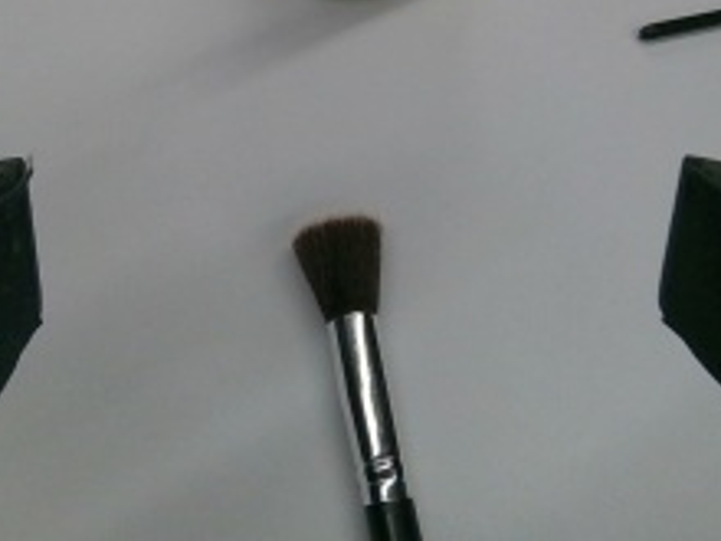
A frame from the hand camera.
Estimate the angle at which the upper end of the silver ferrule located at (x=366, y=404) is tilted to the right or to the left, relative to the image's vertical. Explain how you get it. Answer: Ends: upper (x=348, y=313); lower (x=384, y=502)
Result: 11 deg left.
